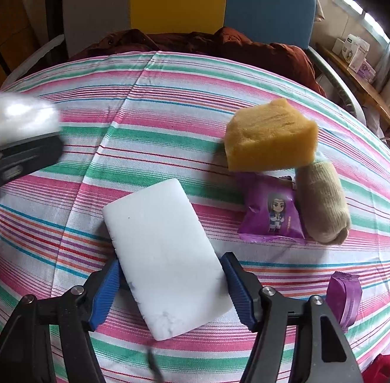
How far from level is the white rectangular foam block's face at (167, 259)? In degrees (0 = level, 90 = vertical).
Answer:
3 degrees
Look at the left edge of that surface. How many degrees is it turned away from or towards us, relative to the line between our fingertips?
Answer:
away from us by 1 degree
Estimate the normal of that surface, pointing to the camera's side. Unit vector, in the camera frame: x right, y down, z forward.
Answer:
[0.09, -0.44, -0.89]
